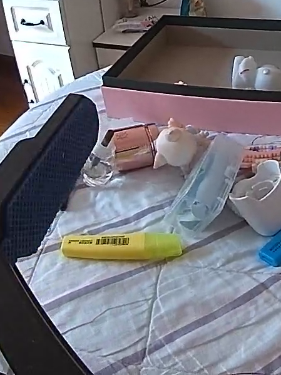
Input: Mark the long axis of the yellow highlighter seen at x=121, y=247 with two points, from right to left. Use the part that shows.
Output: x=181, y=244 and x=61, y=246
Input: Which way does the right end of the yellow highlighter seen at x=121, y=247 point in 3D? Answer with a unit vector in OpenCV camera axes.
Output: (0.98, -0.09, -0.17)
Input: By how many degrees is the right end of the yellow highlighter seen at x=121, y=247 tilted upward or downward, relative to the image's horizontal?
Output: Up by 1 degree.
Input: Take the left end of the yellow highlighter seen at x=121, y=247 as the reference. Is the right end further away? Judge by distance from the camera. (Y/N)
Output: N
